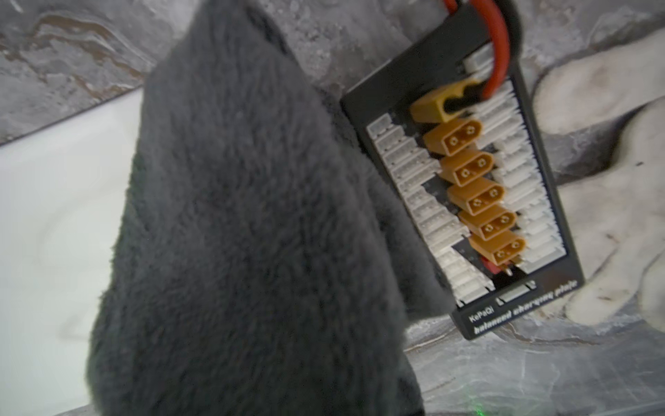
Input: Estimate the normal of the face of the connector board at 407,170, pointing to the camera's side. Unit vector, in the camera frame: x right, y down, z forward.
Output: [0.01, 0.31, -0.95]
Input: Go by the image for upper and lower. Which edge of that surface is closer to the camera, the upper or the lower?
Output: Upper
